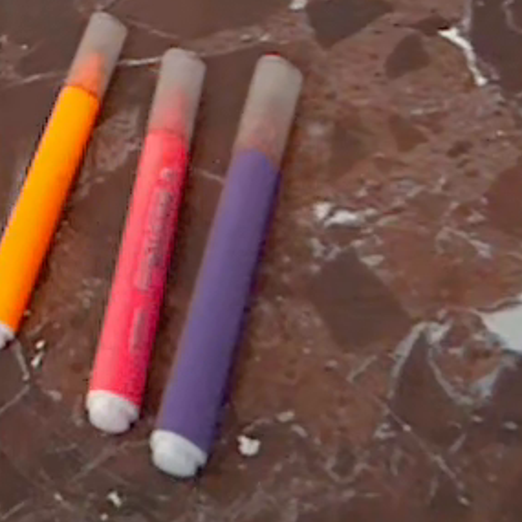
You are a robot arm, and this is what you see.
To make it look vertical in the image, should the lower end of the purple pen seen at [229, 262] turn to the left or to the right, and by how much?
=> turn it right by 15°
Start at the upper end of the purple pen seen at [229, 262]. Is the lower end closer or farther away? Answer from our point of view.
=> closer
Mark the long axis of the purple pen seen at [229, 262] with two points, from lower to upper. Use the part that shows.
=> [173, 474] and [283, 58]
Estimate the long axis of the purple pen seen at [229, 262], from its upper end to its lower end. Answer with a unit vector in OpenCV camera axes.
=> x=-0.24, y=0.83, z=-0.50
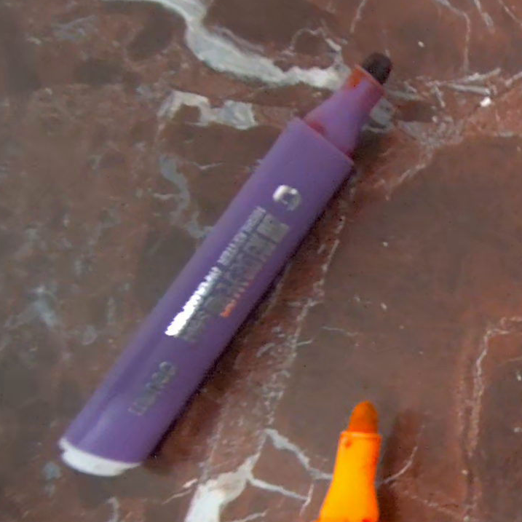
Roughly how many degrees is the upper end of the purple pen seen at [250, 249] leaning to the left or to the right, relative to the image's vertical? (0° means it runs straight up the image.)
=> right by 36°
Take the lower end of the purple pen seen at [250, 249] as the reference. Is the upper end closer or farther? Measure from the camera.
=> closer
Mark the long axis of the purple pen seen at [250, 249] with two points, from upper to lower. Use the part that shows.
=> [388, 58] and [88, 473]
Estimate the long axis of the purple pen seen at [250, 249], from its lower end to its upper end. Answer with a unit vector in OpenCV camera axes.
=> x=0.54, y=-0.82, z=-0.18
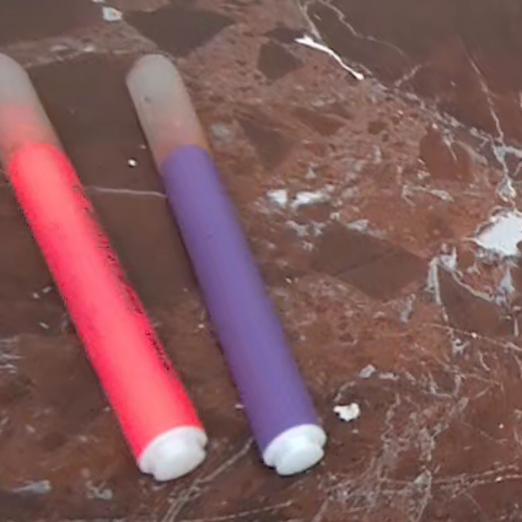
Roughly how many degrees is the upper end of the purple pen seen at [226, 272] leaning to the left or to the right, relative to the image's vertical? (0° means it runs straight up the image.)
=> left by 20°
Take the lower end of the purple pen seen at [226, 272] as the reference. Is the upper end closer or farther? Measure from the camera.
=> farther
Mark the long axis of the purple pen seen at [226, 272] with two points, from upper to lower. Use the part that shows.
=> [147, 56] and [300, 472]
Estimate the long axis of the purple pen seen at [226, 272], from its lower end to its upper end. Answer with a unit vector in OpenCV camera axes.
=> x=-0.29, y=-0.77, z=0.57
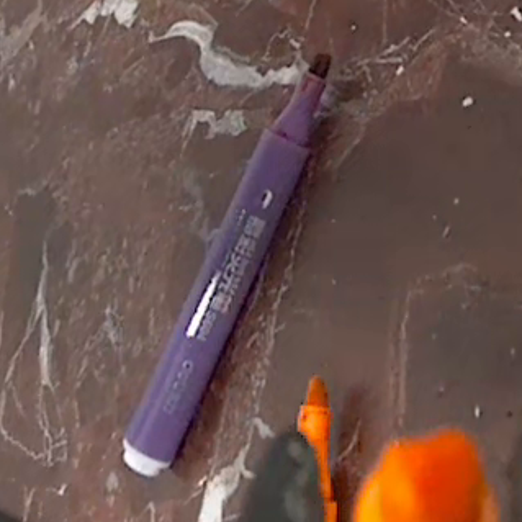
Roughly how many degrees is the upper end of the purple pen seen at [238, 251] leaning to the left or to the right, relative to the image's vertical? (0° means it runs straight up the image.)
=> right by 24°
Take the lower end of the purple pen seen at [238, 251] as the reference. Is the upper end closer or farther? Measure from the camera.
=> closer
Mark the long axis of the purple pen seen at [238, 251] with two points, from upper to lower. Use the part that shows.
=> [327, 55] and [138, 473]
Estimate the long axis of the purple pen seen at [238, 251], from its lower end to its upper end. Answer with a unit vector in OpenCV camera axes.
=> x=0.42, y=-0.87, z=-0.25
